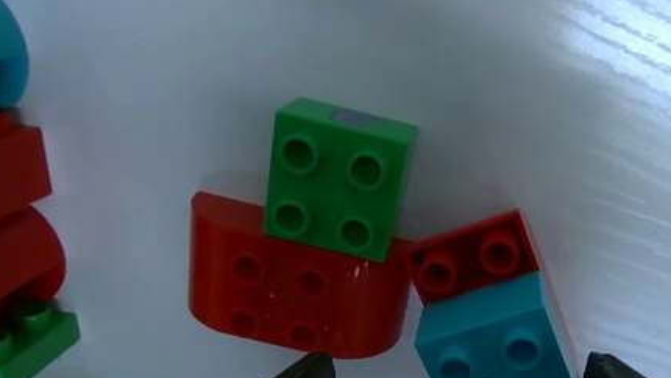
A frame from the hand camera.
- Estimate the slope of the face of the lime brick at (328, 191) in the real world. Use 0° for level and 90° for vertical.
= 2 deg.
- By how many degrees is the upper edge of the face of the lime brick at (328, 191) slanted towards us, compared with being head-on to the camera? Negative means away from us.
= 16
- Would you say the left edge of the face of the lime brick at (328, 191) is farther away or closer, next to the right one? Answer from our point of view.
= Farther away.
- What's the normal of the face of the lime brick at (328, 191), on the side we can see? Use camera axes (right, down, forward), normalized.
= x=-0.22, y=0.27, z=-0.94
